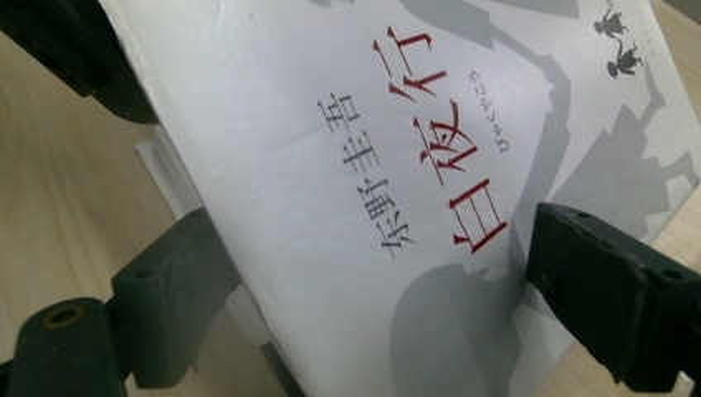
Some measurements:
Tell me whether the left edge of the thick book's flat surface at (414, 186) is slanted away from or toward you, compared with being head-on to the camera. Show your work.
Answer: Normal (right, down, forward): (0.42, -0.09, -0.90)
Result: toward
